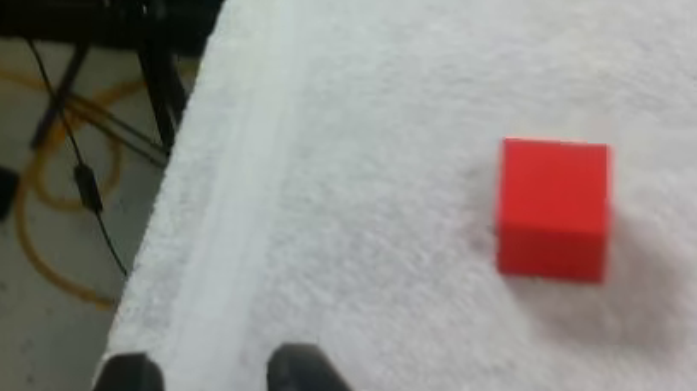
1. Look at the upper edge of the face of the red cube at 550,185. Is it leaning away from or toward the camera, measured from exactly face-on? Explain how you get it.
Normal (right, down, forward): x=-0.11, y=-0.54, z=-0.83
Result: away
